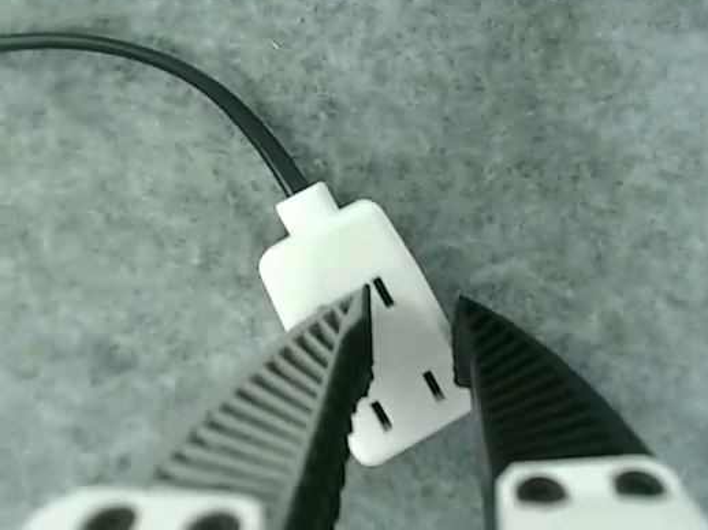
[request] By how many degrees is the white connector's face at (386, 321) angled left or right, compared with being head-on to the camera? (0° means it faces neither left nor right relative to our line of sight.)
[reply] 0°
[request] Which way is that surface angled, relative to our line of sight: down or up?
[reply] down
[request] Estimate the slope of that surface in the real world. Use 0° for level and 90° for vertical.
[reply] 5°
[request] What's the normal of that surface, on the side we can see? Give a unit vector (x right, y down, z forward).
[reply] x=-0.05, y=0.09, z=-0.99
